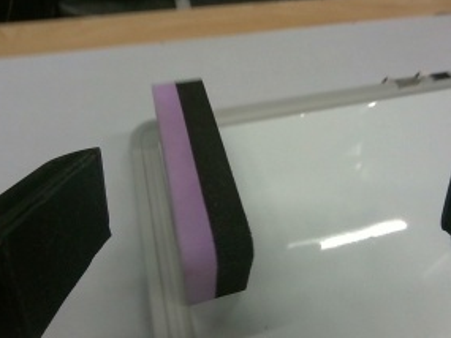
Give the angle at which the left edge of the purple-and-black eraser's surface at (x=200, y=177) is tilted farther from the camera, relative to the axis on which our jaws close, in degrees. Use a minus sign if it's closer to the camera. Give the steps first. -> Normal (right, down, forward): [-0.05, -0.60, -0.80]
Line between the fingertips: [1.00, 0.00, -0.05]
Result: 1
